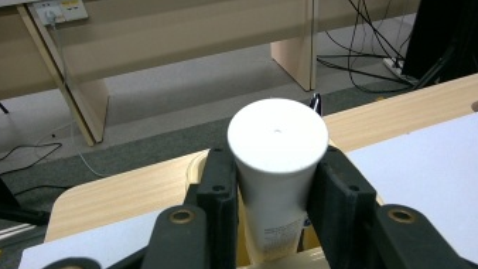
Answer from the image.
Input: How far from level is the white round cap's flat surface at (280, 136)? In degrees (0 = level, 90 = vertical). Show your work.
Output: Normal (right, down, forward): [-0.05, -0.64, -0.77]
Up: [-0.12, -0.79, -0.60]
Result: 13°
